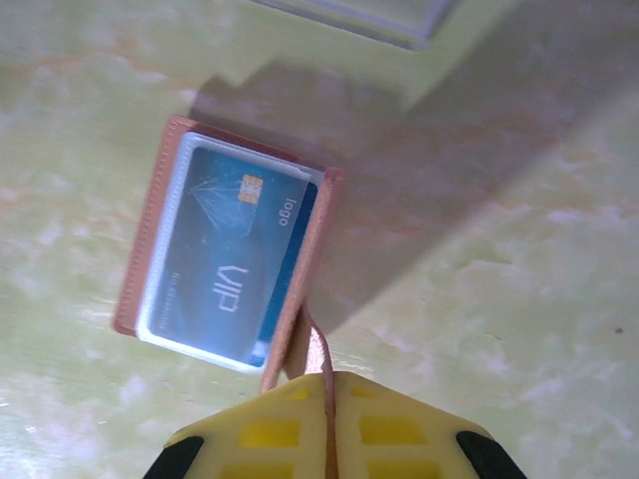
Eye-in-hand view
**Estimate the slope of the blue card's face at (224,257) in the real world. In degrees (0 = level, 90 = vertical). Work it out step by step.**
Normal (right, down, forward): x=0.08, y=0.16, z=-0.98
Up: x=0.01, y=0.17, z=-0.99
Result: 4°.

